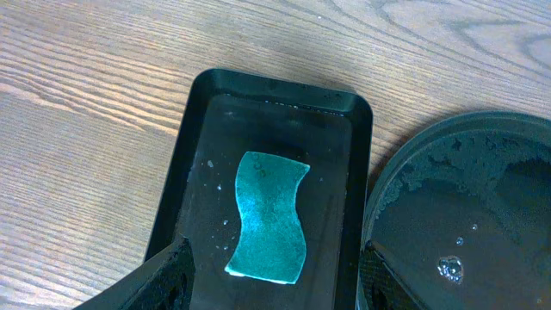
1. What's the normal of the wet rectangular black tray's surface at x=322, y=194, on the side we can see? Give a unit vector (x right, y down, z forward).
x=0.05, y=-0.26, z=-0.96
